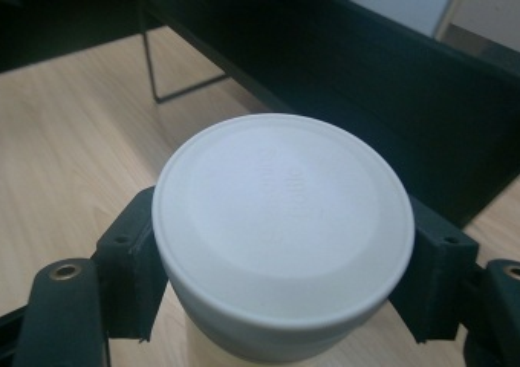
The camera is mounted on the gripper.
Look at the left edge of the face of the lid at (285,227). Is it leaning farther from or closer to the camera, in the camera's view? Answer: closer
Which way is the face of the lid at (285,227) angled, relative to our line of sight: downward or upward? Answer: up
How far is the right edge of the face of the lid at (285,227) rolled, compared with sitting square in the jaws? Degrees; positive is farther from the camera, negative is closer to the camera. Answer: 2
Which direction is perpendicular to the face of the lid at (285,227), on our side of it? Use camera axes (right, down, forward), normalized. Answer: [0.10, -0.58, -0.81]
